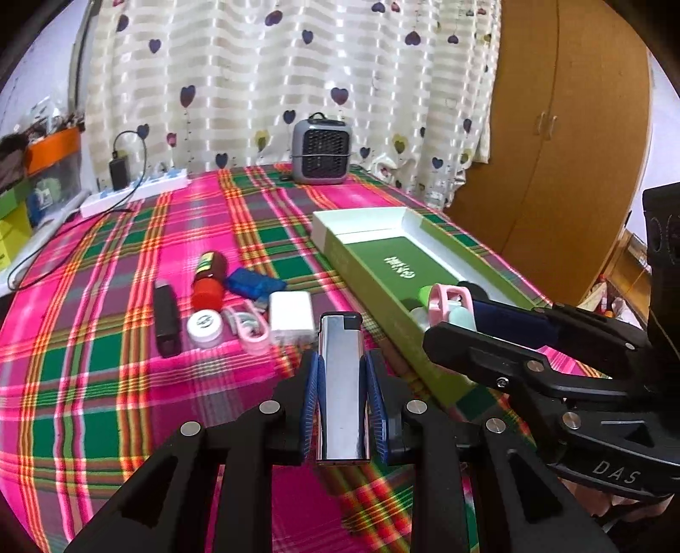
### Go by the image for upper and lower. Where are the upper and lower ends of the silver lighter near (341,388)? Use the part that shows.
(339,312) and (344,463)

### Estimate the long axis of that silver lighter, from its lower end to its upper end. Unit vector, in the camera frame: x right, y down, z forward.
x=-0.03, y=-0.65, z=0.76

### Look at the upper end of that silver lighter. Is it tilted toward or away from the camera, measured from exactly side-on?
Away

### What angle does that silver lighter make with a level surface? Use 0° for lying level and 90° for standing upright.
3°

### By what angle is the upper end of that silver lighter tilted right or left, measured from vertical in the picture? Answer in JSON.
{"direction": "left", "degrees": 2}

